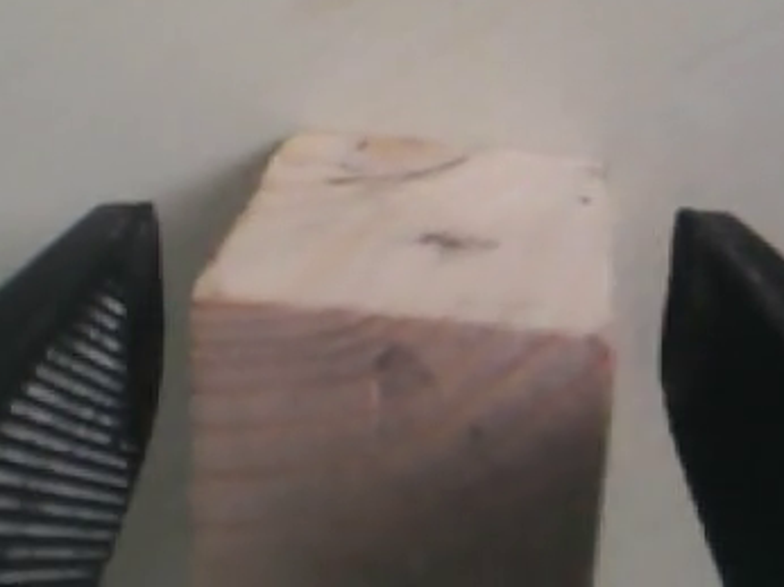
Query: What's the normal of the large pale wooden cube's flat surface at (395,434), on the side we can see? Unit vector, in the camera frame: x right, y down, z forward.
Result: [-0.14, 0.45, -0.88]
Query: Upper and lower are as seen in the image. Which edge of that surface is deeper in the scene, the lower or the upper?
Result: The lower edge
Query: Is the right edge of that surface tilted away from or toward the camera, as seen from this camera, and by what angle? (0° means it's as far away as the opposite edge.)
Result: 9 degrees toward the camera
